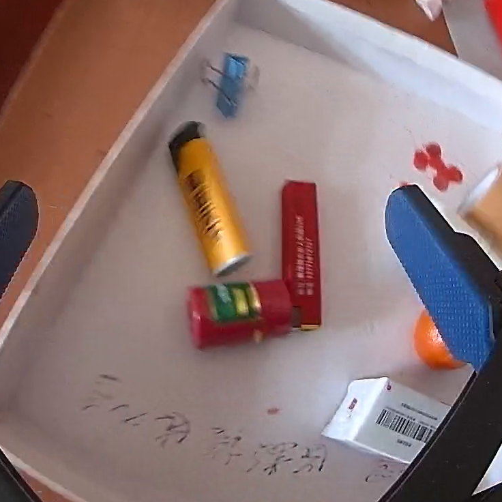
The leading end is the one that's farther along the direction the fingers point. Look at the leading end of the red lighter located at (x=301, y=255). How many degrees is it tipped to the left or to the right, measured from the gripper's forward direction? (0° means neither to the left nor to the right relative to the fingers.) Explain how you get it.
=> Ends: upper (x=295, y=180); lower (x=306, y=330)
Axis, lower to upper (right, down, forward): [-0.02, -0.95, 0.32]
Fingers: [-0.09, -0.63, 0.77]
Result: 2 degrees right
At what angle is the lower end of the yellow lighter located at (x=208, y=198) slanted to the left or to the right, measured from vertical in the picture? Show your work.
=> Ends: lower (x=234, y=272); upper (x=182, y=123)
Result: 19 degrees right
